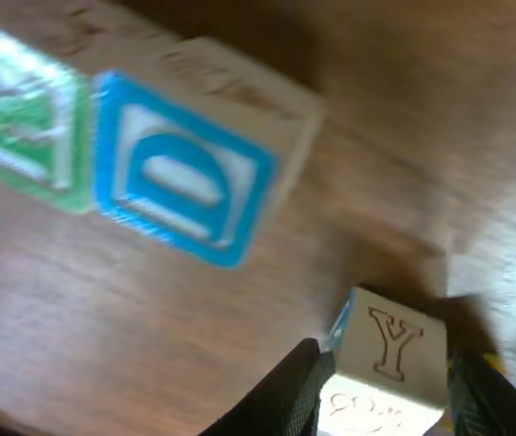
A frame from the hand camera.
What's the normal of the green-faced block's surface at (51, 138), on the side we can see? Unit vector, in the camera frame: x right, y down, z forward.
(-0.38, 0.54, -0.75)
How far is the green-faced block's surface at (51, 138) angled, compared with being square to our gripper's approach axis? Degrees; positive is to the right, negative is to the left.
-7
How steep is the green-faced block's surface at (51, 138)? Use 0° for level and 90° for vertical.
0 degrees.
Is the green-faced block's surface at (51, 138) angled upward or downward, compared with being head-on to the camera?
Down.
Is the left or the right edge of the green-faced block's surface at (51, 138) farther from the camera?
Left.
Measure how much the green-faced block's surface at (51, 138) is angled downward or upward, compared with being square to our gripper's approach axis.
Down by 8 degrees.
